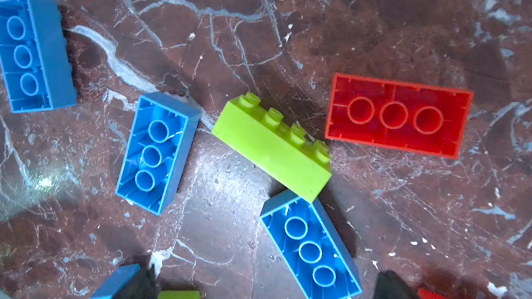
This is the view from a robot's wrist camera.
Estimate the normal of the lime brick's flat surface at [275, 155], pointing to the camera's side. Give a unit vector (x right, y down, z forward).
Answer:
[-0.14, 0.28, -0.95]
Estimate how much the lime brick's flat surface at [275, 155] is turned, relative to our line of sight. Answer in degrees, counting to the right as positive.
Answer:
-6
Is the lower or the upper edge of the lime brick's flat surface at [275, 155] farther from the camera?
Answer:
Lower.
